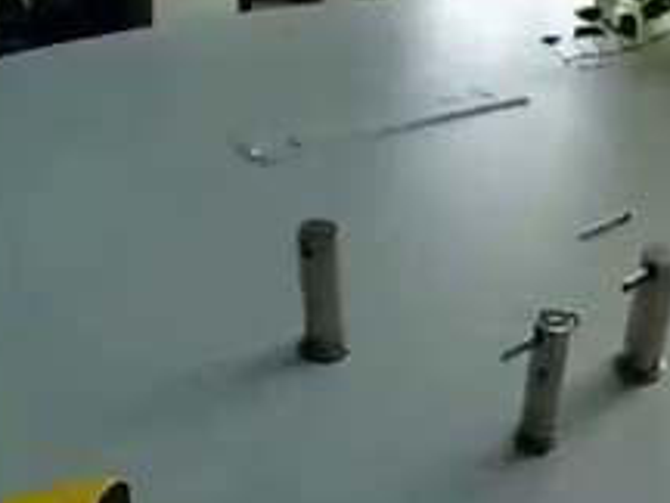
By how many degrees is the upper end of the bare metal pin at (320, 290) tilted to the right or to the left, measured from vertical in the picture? To the left by 4°
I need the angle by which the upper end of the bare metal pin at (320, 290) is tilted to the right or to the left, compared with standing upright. 0°
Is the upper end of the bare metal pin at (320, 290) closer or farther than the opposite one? Closer
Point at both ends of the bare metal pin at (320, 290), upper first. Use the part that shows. (316, 218) and (326, 362)
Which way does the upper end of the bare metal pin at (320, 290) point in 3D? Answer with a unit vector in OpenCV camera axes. [-0.04, -0.87, -0.50]
